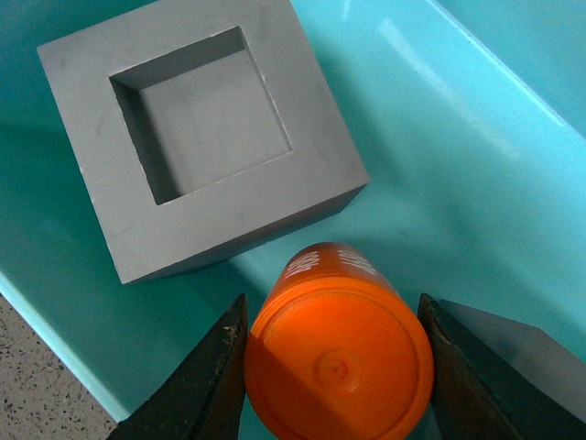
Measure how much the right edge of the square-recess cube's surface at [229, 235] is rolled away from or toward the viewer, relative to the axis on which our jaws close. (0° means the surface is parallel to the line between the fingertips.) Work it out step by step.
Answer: Normal (right, down, forward): (0.00, -0.13, -0.99)
Line between the fingertips: (1.00, 0.02, 0.00)
Result: 1° toward the viewer
